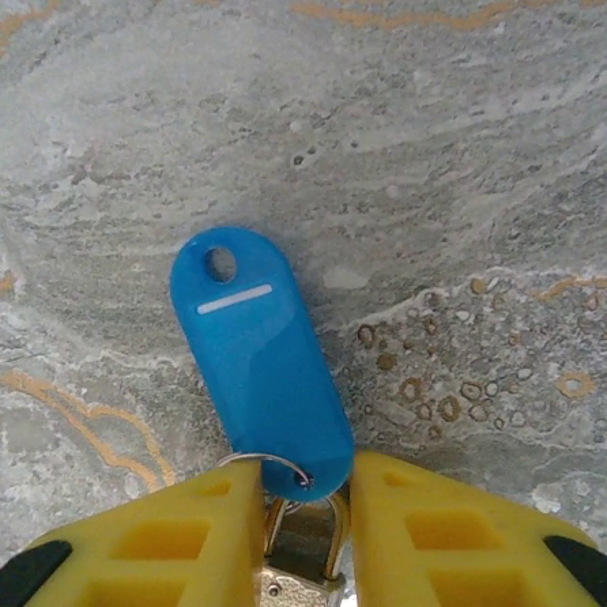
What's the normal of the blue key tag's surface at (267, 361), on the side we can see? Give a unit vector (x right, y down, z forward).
(-0.11, 0.10, -0.99)
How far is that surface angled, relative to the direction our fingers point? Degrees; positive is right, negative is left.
-7
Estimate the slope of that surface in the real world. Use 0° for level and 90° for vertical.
7°
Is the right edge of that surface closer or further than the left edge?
Closer
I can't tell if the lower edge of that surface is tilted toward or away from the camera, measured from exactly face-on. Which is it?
Away from the camera
